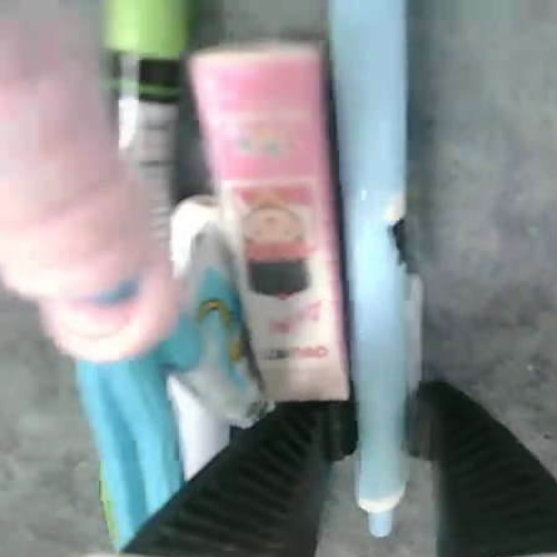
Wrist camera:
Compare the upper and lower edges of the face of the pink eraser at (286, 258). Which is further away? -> Lower
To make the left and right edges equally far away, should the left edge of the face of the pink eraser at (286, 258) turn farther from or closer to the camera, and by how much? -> Turn it closer to the camera by 8°
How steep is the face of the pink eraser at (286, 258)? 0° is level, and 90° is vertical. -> 8°
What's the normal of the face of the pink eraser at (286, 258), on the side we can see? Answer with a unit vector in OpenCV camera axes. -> [-0.13, 0.48, -0.87]
